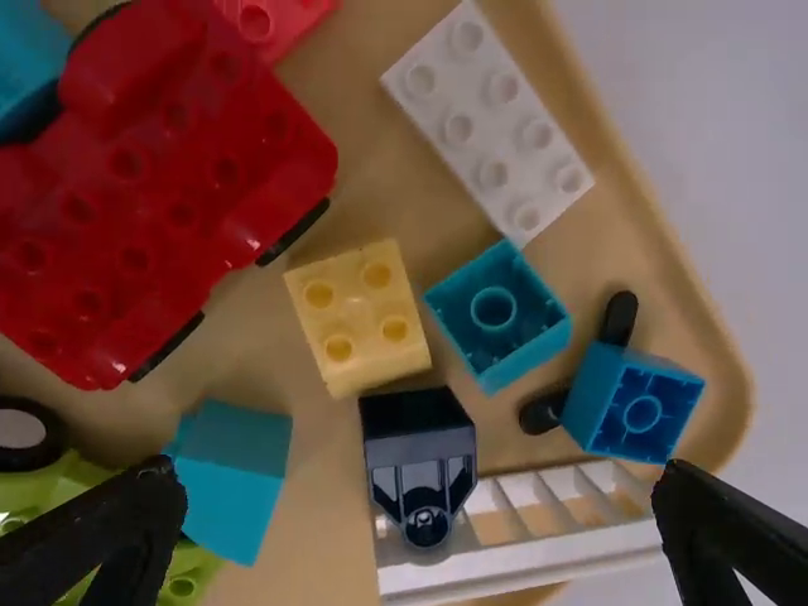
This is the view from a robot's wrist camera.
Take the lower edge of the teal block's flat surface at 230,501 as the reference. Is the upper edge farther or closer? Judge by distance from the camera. Closer.
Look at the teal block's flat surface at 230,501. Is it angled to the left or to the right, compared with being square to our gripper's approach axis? Right.
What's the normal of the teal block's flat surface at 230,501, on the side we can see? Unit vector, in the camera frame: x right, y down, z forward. (0.15, 0.27, -0.95)
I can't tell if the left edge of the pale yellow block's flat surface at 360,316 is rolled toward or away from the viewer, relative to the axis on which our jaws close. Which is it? Toward.
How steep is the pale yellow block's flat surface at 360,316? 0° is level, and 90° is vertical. 2°.
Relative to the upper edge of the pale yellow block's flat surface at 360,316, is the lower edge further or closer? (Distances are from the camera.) Further.
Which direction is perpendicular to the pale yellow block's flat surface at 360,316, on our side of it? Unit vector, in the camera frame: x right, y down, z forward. (0.16, 0.25, -0.95)
